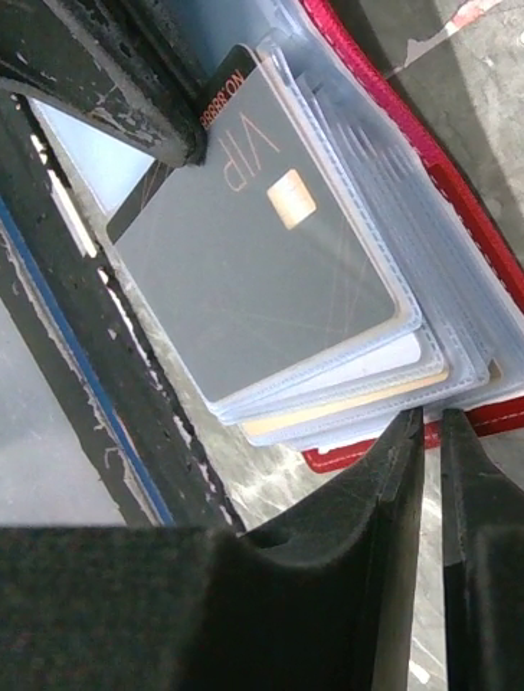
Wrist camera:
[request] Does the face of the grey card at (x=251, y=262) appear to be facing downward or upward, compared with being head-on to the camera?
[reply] down
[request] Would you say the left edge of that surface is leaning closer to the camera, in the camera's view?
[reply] nope
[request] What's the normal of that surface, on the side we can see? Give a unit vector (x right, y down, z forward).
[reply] (-0.73, 0.41, -0.55)
